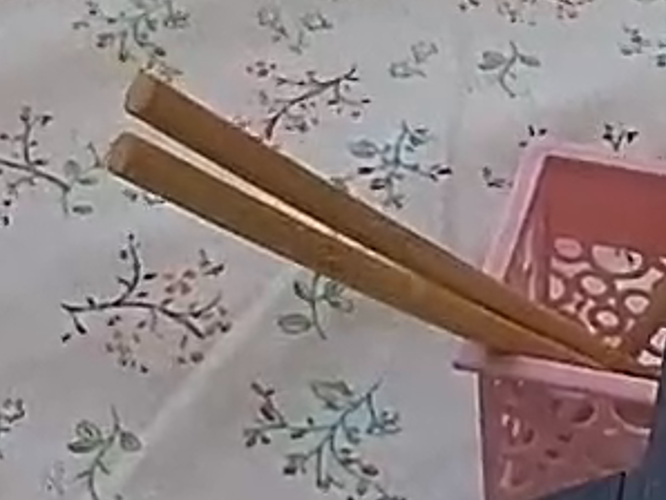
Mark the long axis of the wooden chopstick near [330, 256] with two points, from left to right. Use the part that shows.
[109, 144] and [555, 360]

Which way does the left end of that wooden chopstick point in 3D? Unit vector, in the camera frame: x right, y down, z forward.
x=-0.66, y=-0.31, z=-0.68

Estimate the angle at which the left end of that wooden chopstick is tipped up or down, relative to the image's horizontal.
up by 26 degrees

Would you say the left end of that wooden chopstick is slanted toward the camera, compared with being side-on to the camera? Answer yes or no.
yes

